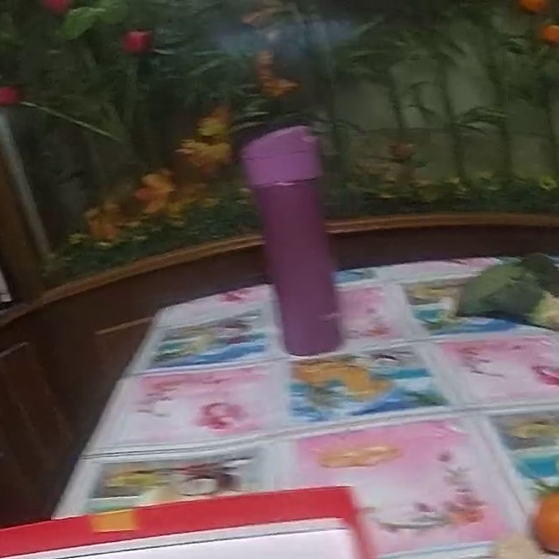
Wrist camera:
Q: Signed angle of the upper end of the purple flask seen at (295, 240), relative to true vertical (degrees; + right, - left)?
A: -2
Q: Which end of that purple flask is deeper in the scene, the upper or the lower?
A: the lower end
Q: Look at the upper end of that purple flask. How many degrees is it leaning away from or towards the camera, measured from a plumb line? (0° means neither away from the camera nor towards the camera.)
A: 2° towards the camera
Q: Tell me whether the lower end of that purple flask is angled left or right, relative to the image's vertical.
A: right
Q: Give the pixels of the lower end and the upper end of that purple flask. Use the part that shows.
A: (315, 354) and (271, 129)
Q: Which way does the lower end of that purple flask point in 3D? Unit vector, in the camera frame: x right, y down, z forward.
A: (0.18, 0.95, 0.26)
